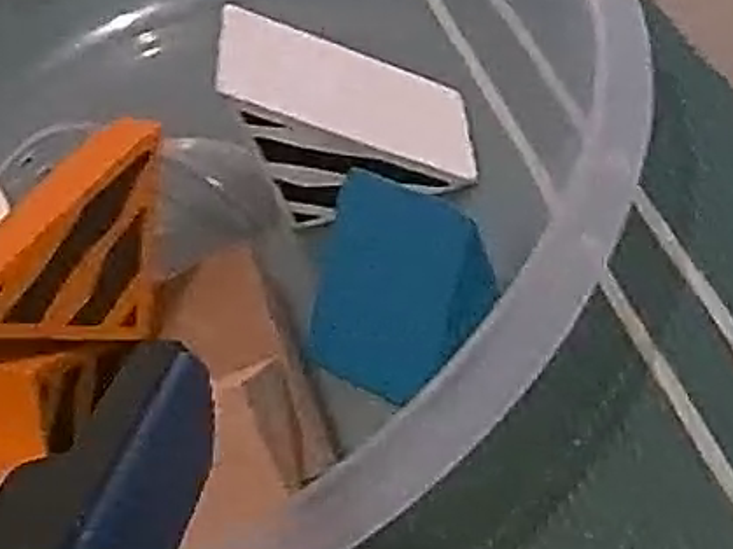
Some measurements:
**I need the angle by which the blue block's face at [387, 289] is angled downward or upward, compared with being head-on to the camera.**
Up by 8 degrees.

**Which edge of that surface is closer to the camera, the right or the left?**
Right.

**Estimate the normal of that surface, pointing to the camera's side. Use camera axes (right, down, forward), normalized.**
x=-0.43, y=-0.13, z=-0.89

